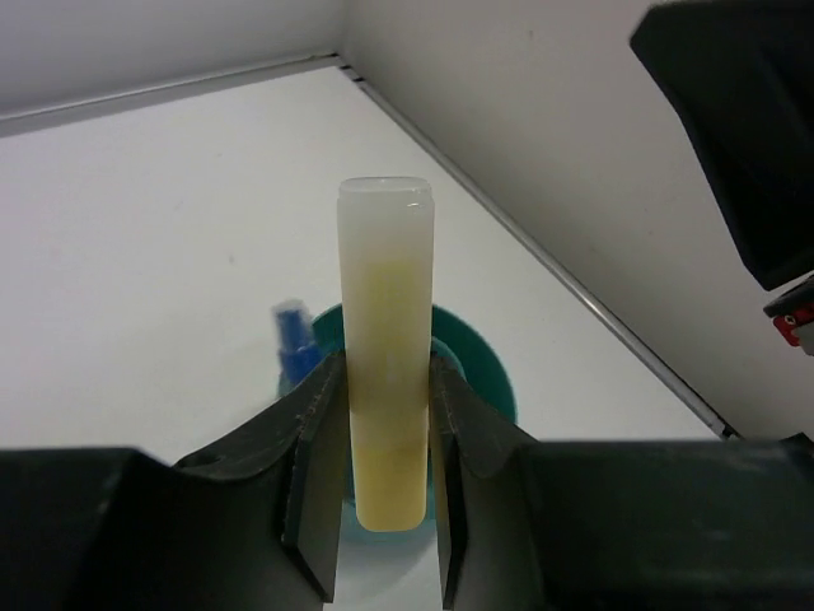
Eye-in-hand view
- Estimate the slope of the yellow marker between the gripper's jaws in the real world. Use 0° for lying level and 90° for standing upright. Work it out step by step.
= Ends: upper column 380, row 177; lower column 393, row 531
Axis, lower to upper (right, down, forward): x=-0.02, y=-0.93, z=-0.38
Up: x=0.25, y=-0.56, z=-0.79
Result: 54 deg
